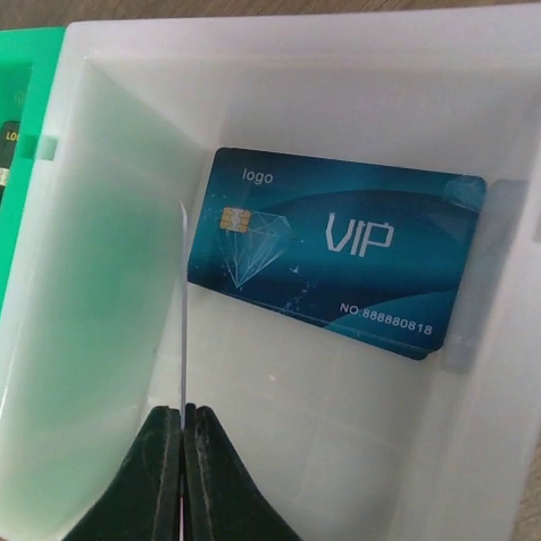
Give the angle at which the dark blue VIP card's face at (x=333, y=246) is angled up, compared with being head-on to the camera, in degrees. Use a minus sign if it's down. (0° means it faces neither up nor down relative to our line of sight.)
5
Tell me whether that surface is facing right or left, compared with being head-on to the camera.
left
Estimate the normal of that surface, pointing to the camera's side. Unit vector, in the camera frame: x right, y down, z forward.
(-0.29, -0.04, -0.96)
